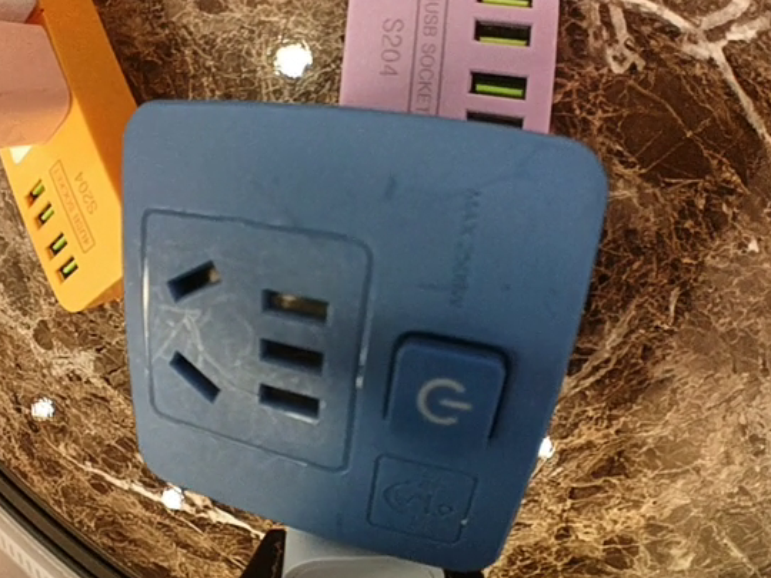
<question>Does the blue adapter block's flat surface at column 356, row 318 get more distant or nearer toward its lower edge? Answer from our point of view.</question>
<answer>More distant</answer>
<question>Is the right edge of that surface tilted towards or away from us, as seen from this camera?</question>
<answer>Towards</answer>
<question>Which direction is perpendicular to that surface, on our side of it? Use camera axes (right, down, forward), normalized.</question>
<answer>[-0.23, 0.24, -0.94]</answer>
